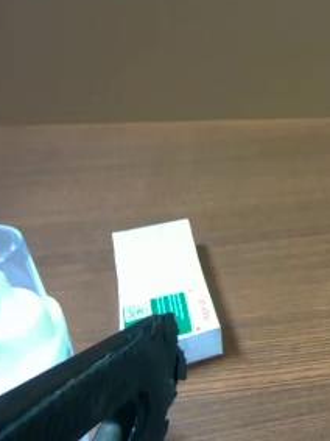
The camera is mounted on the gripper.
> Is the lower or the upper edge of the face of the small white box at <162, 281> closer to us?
The lower edge
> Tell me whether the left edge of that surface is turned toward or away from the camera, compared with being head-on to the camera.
Away from the camera
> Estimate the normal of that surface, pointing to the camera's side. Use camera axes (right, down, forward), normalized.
x=-0.20, y=-0.82, z=-0.54
